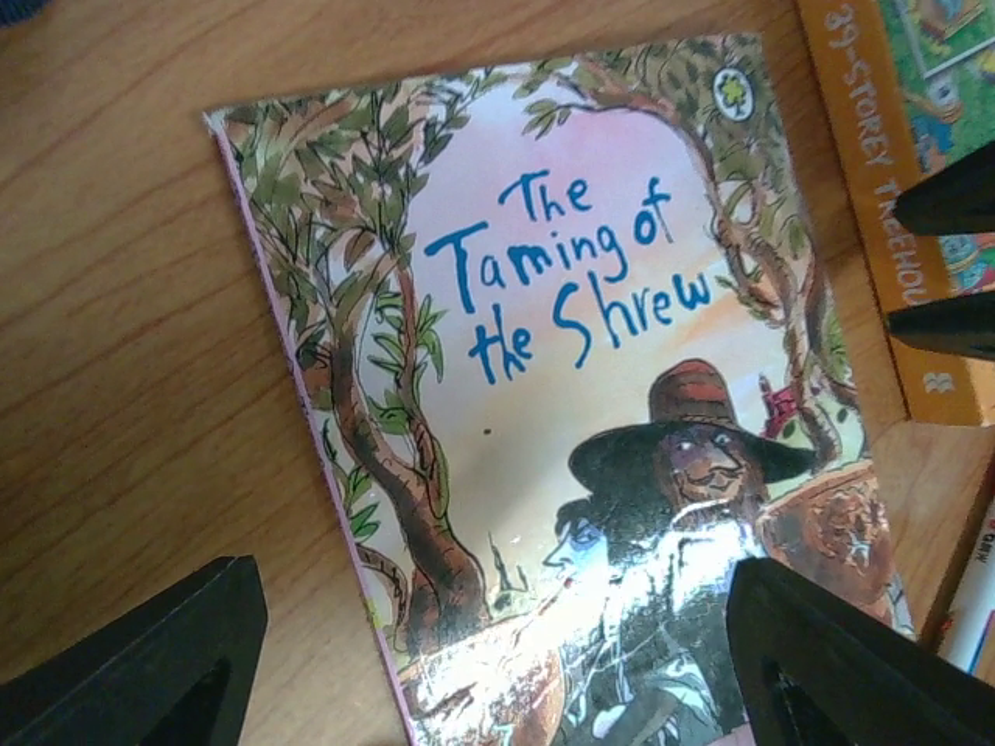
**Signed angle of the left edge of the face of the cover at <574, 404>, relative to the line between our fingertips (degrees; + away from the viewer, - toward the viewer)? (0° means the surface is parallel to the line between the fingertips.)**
-17

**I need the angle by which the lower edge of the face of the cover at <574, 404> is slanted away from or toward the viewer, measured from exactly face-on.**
away from the viewer by 3°

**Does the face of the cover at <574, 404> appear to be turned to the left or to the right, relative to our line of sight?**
to the right

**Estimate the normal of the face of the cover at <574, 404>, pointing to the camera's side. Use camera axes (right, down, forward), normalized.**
x=0.29, y=-0.01, z=-0.96

